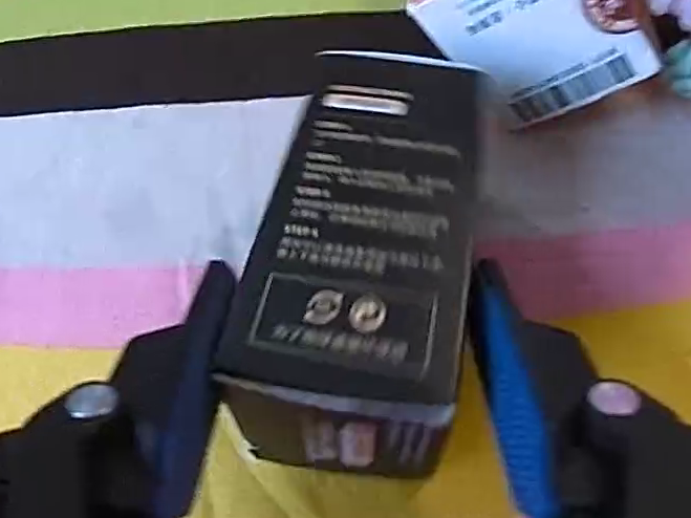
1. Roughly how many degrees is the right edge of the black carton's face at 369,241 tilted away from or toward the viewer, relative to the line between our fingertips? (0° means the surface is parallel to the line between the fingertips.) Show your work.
Normal (right, down, forward): x=-0.01, y=-0.59, z=-0.81
Line between the fingertips: x=1.00, y=0.01, z=0.00
Result: Toward by 1 deg.
